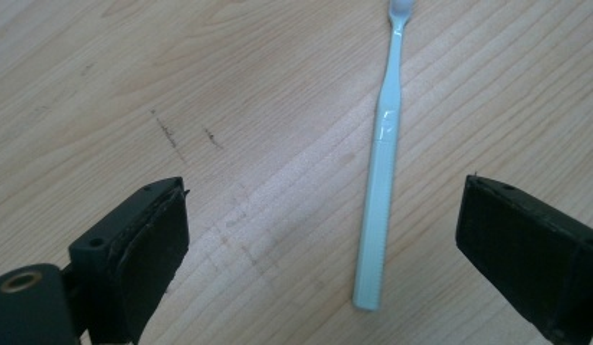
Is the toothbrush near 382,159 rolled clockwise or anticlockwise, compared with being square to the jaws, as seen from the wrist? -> clockwise
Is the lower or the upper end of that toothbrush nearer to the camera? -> the lower end
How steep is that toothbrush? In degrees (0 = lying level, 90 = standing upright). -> 1°
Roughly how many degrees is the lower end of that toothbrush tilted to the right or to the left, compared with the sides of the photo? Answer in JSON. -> {"direction": "left", "degrees": 6}
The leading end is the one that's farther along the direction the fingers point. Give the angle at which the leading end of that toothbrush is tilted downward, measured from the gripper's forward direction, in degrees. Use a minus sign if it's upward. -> -61
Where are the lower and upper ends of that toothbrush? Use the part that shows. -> 365,309 and 400,0
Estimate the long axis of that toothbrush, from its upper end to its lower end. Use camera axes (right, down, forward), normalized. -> (-0.16, 0.97, -0.19)
